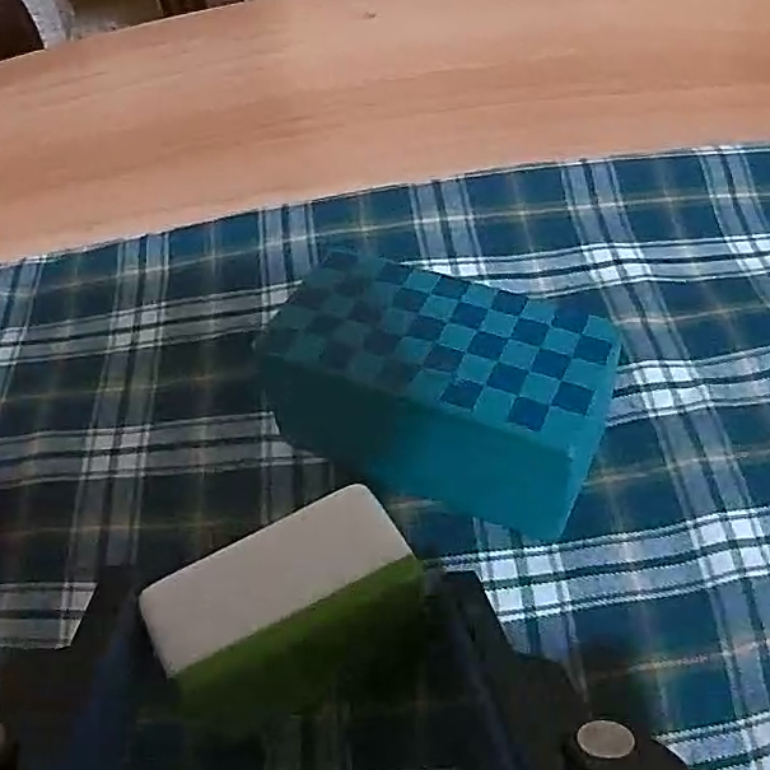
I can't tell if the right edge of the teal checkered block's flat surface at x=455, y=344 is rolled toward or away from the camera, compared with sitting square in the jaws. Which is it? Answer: Toward the camera
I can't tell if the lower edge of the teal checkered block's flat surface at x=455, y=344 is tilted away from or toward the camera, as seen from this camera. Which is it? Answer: Toward the camera
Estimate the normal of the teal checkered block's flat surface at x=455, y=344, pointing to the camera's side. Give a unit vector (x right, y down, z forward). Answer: (-0.10, -0.64, -0.76)
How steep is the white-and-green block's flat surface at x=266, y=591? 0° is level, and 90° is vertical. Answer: 3°
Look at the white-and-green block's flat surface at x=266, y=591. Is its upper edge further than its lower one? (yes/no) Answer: Yes
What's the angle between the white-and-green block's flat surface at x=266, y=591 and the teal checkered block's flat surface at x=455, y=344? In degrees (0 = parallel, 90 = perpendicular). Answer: 3°
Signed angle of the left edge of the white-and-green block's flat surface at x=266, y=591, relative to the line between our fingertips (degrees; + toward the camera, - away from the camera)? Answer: -9
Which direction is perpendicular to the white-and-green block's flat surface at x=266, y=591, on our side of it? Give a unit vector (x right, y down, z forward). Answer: (-0.05, -0.63, -0.77)
